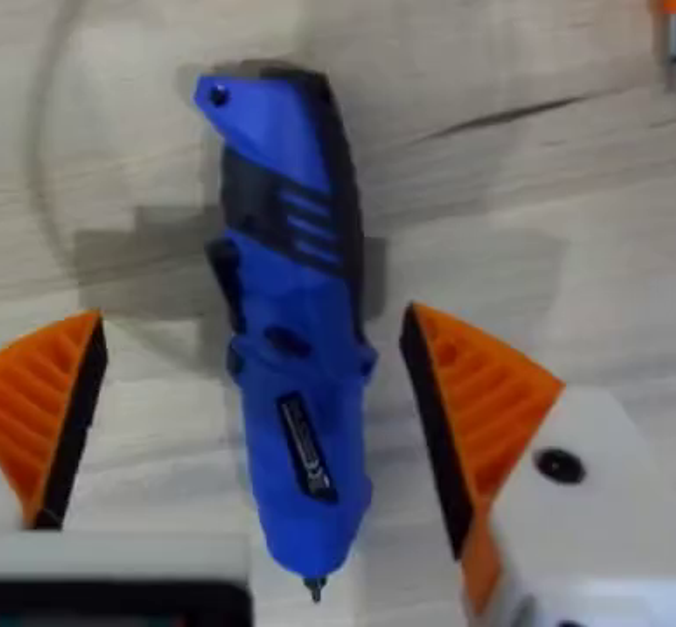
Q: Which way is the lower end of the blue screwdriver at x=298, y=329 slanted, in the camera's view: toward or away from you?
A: Away.
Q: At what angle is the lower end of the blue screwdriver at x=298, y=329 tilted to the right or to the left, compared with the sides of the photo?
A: Right by 4°.
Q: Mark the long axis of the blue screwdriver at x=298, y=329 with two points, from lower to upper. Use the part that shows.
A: x=315, y=601 and x=281, y=66
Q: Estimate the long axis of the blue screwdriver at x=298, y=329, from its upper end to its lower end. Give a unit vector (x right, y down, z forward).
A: x=0.04, y=0.94, z=0.35
